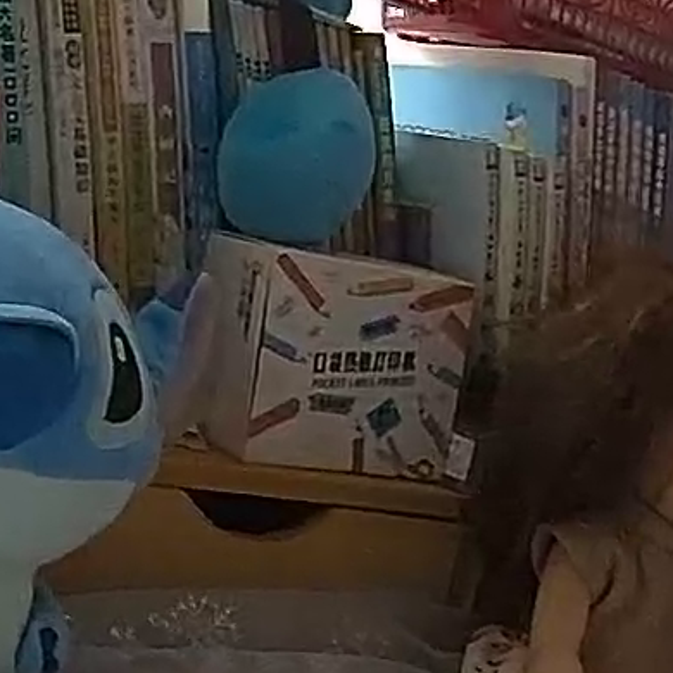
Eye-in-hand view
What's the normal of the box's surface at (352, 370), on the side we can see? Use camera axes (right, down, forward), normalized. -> x=0.54, y=0.16, z=-0.82
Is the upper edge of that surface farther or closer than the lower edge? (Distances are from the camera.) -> closer
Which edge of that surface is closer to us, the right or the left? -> left
